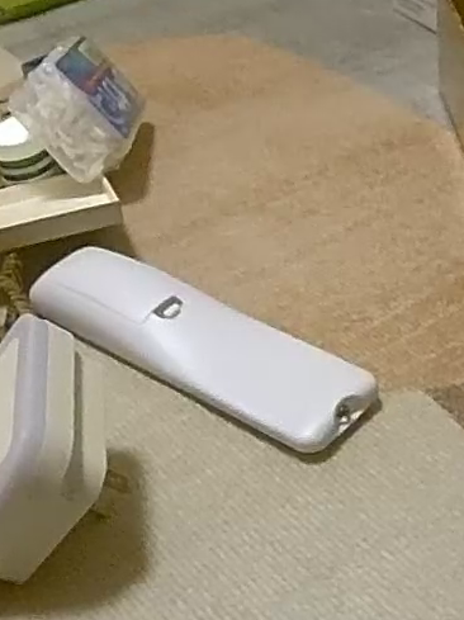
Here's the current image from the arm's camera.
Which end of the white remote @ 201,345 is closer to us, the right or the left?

Right

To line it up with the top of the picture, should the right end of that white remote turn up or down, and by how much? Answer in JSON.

{"turn": "up", "degrees": 27}

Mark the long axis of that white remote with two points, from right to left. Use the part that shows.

362,427 and 41,265

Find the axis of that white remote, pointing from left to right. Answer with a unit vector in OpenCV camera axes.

(0.77, 0.36, -0.53)

